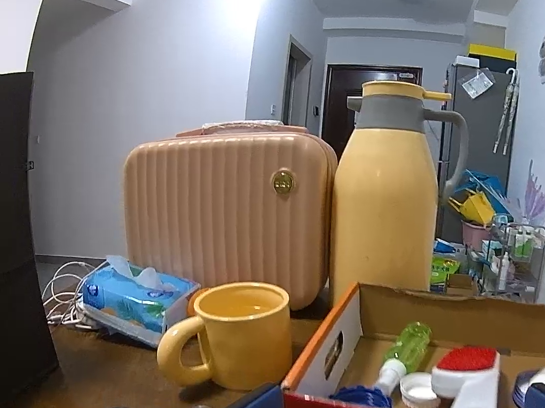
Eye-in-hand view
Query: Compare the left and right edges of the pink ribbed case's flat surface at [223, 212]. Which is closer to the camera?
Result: Right
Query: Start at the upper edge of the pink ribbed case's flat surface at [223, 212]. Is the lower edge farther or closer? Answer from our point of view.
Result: Farther
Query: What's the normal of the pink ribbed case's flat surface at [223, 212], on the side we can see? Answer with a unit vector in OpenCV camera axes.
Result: [-0.30, 0.12, -0.95]
